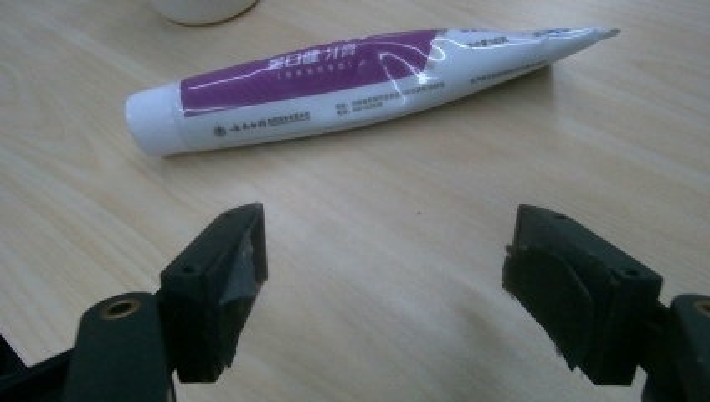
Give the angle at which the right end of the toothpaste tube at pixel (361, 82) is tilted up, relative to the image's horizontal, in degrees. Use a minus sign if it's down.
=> 11
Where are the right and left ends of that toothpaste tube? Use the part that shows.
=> (616, 33) and (130, 128)
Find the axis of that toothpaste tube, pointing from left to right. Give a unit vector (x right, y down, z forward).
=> x=0.98, y=-0.19, z=0.01
